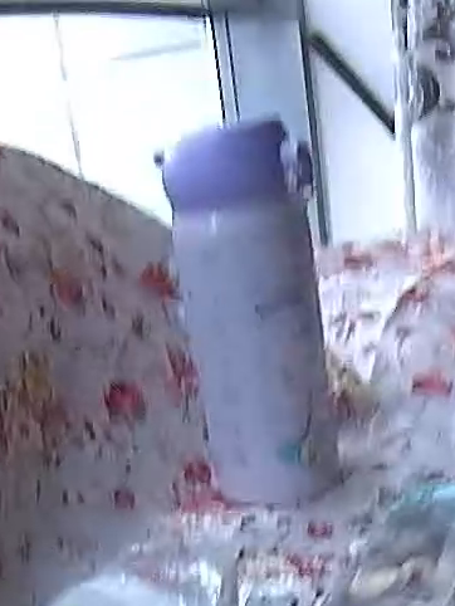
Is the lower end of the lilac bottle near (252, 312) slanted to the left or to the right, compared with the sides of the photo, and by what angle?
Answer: 8° right
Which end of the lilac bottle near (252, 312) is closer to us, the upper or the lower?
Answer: upper
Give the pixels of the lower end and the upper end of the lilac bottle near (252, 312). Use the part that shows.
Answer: (277, 504) and (226, 124)
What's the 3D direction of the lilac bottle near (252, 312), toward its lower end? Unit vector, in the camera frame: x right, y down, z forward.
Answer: x=0.14, y=0.97, z=0.22
